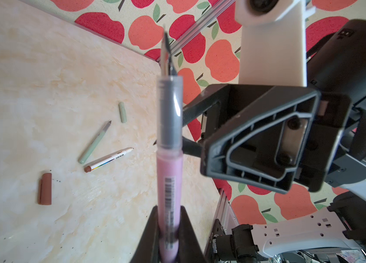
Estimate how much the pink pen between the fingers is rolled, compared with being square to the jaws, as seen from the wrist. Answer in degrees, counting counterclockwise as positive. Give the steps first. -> Ends: upper (168,33); lower (169,262)
Axis, lower to upper (right, down, forward): (0.02, -0.95, -0.31)
Fingers: (-0.10, -0.46, 0.88)
Result: 0
